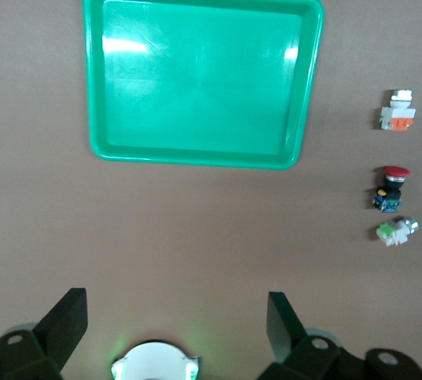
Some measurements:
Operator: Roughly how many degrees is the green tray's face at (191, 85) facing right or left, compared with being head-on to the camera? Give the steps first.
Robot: Normal (right, down, forward): [0.08, 0.35, -0.93]
Result: 1° right
